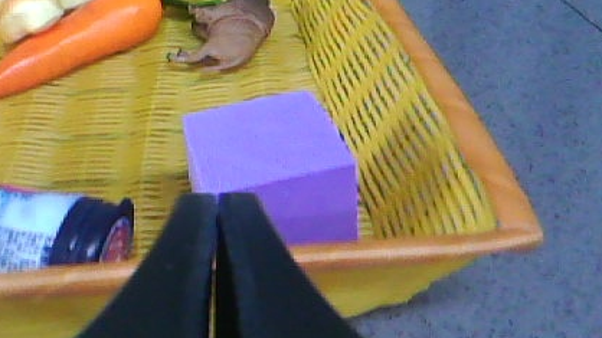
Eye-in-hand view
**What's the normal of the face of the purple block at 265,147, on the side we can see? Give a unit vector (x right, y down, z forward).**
(-0.01, -0.78, -0.63)

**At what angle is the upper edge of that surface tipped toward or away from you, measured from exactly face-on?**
away by 53°

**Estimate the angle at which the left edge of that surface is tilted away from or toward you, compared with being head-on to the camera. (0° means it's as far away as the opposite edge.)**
away by 4°

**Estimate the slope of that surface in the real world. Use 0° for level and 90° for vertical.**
5°

